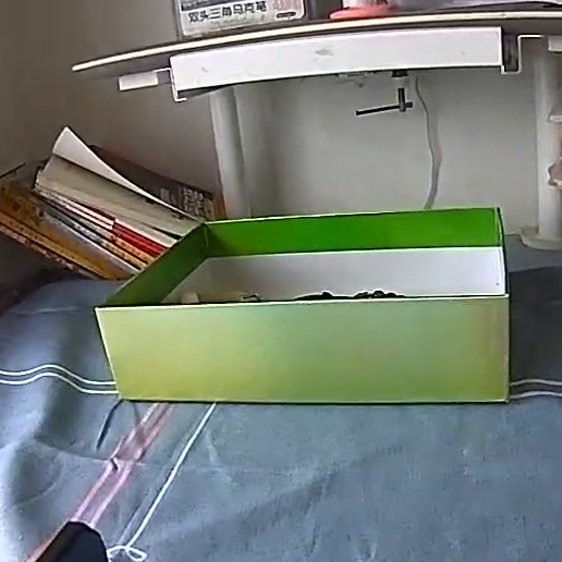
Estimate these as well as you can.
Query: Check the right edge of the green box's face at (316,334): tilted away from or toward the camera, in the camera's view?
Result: Toward
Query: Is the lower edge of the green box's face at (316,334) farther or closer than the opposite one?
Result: Farther
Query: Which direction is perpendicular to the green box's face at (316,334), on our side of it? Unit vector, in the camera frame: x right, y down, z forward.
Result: (-0.26, 0.36, -0.89)
